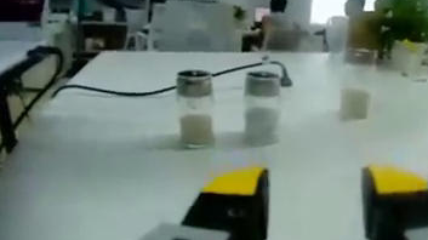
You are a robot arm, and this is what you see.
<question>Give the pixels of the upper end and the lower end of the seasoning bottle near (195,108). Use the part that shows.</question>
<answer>(193,70) and (198,146)</answer>
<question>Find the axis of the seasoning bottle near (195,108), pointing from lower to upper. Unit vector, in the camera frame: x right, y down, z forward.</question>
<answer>[-0.03, -0.91, -0.41]</answer>
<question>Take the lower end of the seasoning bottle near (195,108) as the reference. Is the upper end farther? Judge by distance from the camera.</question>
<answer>nope</answer>
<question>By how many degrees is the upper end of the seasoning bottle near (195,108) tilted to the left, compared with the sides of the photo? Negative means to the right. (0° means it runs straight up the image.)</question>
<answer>4</answer>
